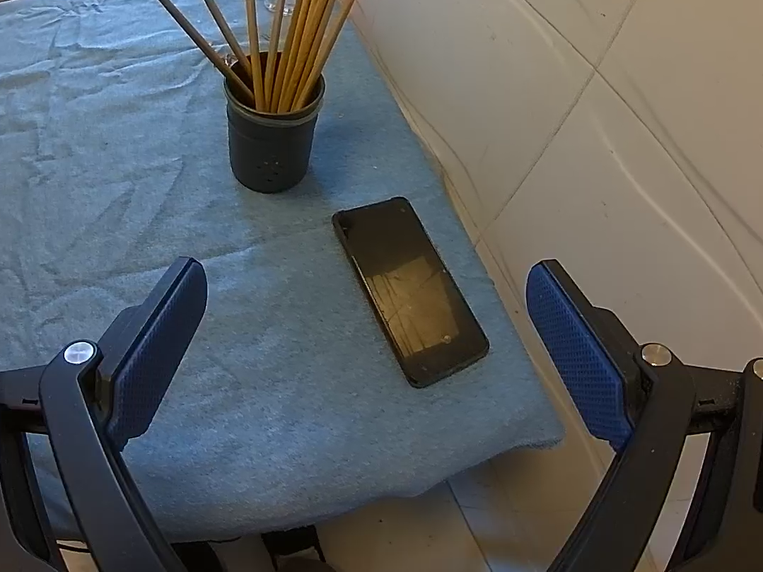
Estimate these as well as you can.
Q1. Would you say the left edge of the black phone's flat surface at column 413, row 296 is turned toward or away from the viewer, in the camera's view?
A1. toward the viewer

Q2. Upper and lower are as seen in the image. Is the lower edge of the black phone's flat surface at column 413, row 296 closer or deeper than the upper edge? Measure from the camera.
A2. closer

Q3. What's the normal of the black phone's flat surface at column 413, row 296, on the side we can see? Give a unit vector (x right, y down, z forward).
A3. x=0.24, y=-0.39, z=-0.89

